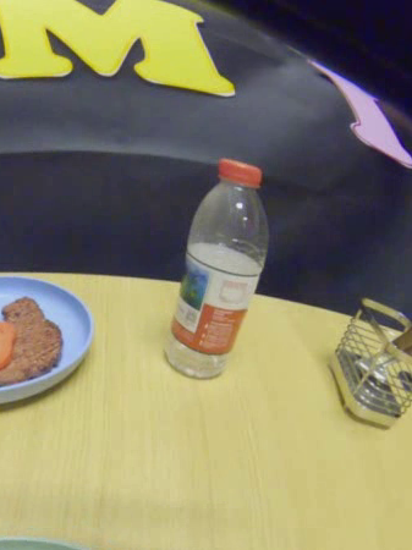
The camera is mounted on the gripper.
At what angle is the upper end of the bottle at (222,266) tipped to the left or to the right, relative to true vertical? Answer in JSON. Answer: {"direction": "right", "degrees": 1}
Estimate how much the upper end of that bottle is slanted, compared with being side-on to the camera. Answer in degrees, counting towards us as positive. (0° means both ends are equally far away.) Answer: 15
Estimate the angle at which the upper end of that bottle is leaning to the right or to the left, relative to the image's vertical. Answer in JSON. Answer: {"direction": "right", "degrees": 12}
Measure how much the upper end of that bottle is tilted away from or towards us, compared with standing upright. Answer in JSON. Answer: {"direction": "away", "degrees": 7}
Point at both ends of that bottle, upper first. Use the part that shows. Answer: (236,160) and (190,376)
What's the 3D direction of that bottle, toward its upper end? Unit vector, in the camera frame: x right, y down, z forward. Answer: x=0.24, y=-0.93, z=-0.26
